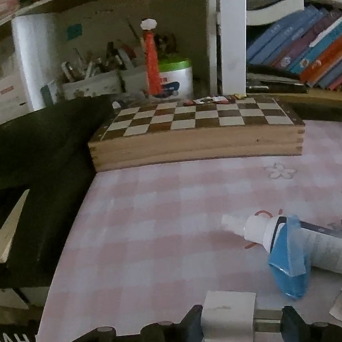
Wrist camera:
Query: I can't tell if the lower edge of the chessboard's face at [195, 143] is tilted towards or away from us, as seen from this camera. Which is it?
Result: away
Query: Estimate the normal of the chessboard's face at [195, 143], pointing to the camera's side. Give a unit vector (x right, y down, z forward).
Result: x=-0.09, y=0.41, z=-0.91
